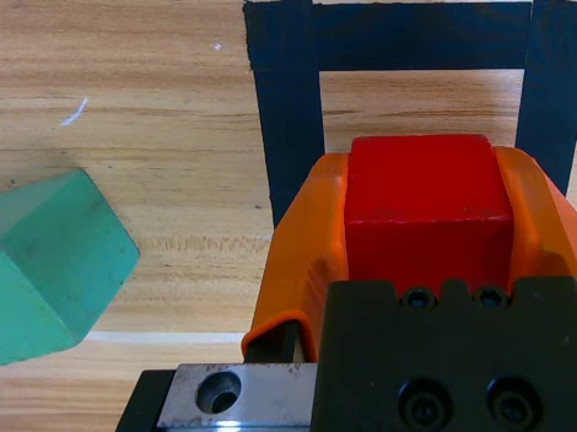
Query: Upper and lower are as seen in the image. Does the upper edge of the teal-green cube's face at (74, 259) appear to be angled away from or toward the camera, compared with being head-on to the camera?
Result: Away.
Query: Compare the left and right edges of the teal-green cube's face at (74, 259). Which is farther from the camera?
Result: Right.
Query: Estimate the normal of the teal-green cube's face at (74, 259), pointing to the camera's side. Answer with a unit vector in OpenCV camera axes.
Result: [0.90, -0.24, -0.37]
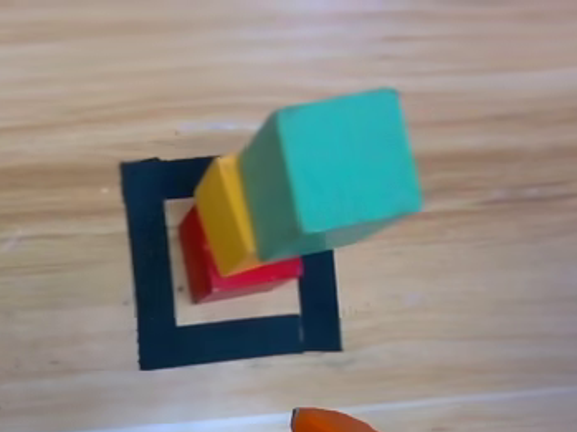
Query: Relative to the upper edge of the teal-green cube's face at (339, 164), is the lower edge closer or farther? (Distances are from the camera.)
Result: Closer.
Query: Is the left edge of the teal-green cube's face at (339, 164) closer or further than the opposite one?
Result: Closer.
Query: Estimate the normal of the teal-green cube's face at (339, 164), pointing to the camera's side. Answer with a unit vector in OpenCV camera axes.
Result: [0.33, -0.25, -0.91]
